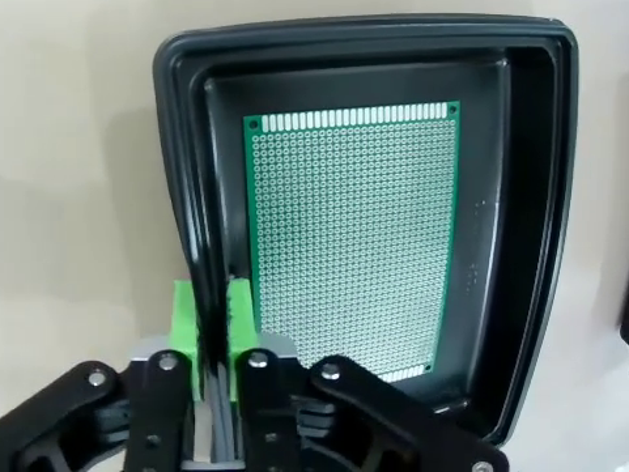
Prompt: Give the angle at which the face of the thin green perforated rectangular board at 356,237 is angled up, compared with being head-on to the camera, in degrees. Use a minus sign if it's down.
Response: -24

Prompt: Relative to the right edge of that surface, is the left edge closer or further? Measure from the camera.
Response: Closer.

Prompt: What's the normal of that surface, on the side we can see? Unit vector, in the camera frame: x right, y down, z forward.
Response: x=0.27, y=0.38, z=-0.89

